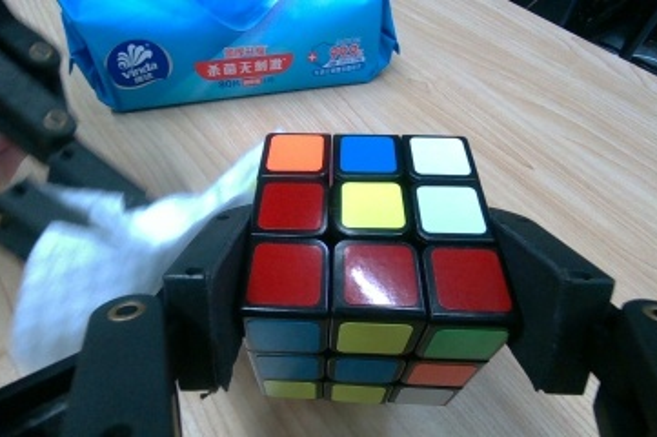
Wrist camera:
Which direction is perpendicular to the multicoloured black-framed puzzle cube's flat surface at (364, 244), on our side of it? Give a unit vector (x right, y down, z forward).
x=0.03, y=-0.59, z=-0.80
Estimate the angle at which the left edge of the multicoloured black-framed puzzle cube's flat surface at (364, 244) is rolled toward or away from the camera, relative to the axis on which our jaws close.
1° toward the camera.
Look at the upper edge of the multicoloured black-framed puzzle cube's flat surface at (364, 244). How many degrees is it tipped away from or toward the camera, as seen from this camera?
33° away from the camera.
